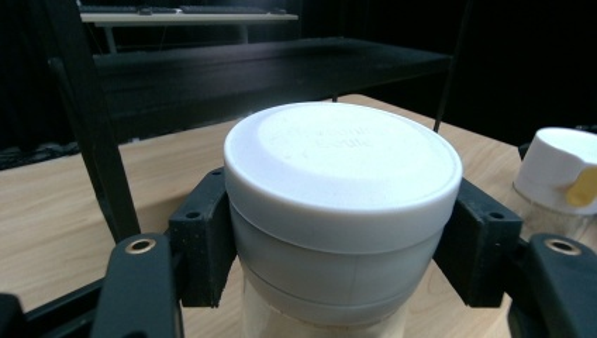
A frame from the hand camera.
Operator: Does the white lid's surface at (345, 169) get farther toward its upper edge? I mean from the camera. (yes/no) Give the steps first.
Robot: Normal (right, down, forward): (0.04, -0.84, -0.54)
Result: Yes
